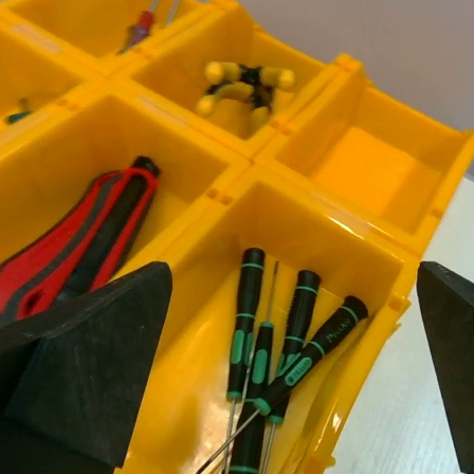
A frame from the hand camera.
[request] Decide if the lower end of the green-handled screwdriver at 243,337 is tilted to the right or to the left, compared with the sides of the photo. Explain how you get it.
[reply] Ends: lower 229,436; upper 255,248
Result: left
